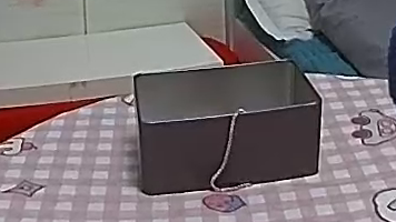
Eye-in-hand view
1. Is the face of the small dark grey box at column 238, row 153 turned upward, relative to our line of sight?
no
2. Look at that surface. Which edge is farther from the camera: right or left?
the right edge
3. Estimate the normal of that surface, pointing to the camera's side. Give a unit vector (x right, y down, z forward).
x=0.15, y=0.45, z=-0.88
